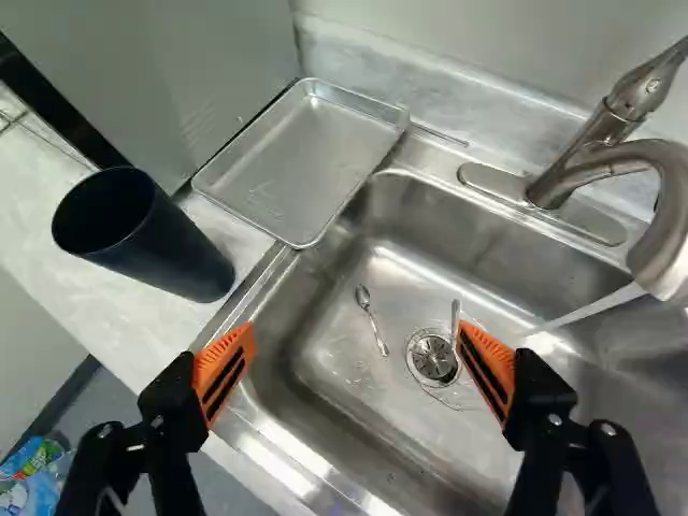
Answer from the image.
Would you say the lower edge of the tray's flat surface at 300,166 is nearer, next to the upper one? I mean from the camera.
yes
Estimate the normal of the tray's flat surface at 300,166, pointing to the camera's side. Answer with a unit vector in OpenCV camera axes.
x=-0.05, y=-0.43, z=-0.90
